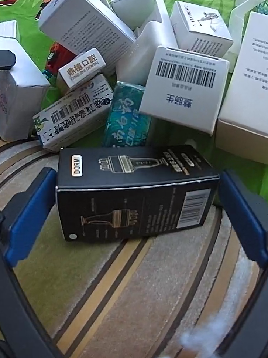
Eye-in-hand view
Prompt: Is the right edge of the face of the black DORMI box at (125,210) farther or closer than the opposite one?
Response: Farther.

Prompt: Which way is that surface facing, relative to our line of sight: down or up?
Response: Down.

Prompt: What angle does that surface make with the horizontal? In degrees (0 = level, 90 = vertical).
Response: 51 degrees.

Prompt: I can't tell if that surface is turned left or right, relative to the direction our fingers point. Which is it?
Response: Right.

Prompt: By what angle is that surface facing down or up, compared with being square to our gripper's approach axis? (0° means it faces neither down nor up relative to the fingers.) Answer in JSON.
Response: {"direction": "down", "degrees": 2}

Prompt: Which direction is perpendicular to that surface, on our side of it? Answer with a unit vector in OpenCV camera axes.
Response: x=0.18, y=0.57, z=-0.80

